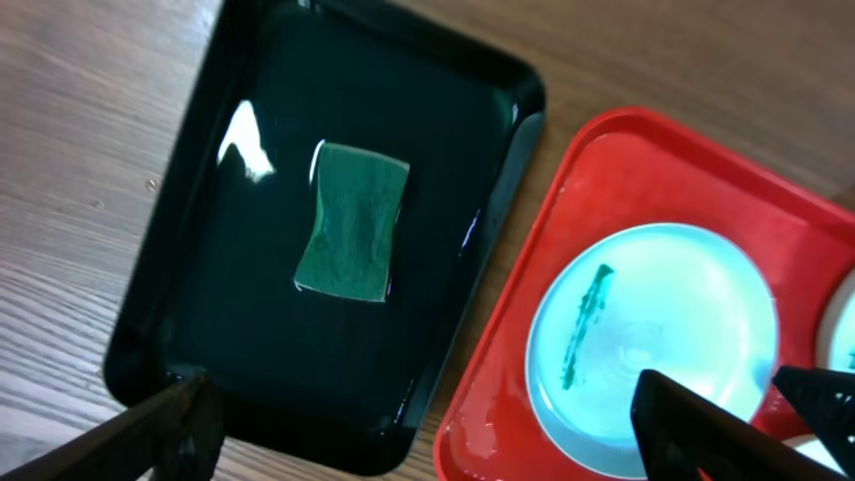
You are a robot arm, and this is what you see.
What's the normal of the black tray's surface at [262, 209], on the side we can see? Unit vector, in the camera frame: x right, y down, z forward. x=0.11, y=0.11, z=-0.99
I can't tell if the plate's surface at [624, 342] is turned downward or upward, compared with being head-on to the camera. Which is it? Downward
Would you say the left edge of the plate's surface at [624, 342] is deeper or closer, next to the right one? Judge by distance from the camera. Closer
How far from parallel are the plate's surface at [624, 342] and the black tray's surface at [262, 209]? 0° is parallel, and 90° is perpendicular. 1°
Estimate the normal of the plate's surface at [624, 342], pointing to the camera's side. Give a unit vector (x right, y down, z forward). x=0.10, y=0.13, z=-0.99
